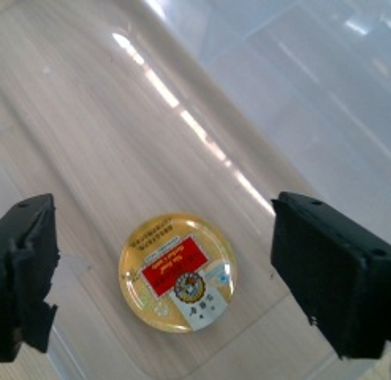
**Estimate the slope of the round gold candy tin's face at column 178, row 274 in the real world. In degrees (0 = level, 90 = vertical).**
1°

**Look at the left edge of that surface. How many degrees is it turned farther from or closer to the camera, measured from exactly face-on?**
closer to the camera by 4°

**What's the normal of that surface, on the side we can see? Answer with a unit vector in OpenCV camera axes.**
x=0.12, y=-0.25, z=-0.96

